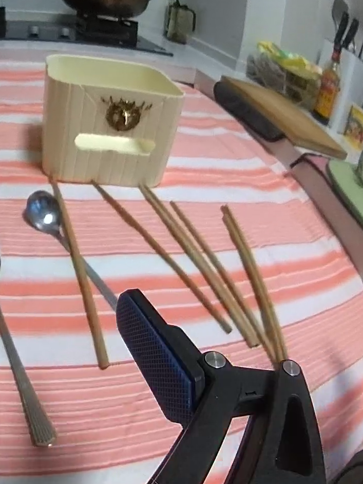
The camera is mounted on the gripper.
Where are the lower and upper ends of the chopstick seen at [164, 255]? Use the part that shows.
[230, 332] and [91, 181]
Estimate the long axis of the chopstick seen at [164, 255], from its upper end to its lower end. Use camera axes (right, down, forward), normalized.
[0.70, 0.66, -0.28]
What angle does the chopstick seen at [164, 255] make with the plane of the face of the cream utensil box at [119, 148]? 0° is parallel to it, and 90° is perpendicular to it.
59 degrees
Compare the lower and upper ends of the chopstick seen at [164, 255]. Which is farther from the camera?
The upper end
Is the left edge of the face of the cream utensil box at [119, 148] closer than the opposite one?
Yes
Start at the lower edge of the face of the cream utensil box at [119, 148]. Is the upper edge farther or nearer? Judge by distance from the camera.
Nearer
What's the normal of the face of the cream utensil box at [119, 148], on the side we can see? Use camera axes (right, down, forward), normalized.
[0.29, 0.73, -0.62]
